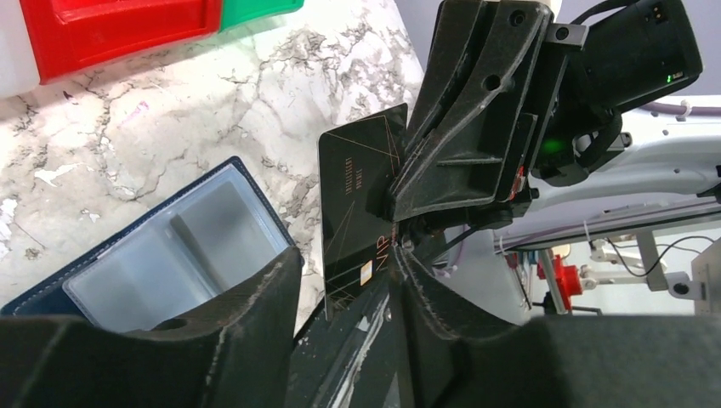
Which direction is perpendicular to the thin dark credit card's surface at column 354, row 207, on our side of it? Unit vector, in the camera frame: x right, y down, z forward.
(0.77, 0.30, -0.56)

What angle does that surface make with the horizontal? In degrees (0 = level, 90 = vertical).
31 degrees

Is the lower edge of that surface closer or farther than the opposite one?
Farther

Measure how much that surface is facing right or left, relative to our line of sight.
53 degrees right

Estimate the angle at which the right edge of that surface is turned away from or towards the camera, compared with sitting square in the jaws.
51 degrees away

